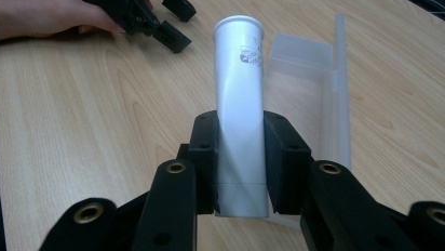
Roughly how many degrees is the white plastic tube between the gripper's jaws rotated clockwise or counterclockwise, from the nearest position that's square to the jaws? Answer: 0 deg
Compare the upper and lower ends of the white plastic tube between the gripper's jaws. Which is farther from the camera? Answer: upper
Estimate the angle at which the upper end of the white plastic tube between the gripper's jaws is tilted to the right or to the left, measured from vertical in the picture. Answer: left by 2 deg
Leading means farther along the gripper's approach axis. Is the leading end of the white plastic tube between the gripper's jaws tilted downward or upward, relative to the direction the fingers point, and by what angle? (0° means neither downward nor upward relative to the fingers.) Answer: up by 54 deg
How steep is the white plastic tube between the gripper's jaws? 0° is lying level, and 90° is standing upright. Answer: 15 deg
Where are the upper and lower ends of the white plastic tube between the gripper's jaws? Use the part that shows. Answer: [237, 15] and [244, 217]
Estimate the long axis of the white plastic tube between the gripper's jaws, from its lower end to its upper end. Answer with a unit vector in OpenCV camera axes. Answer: x=-0.01, y=-0.95, z=0.30
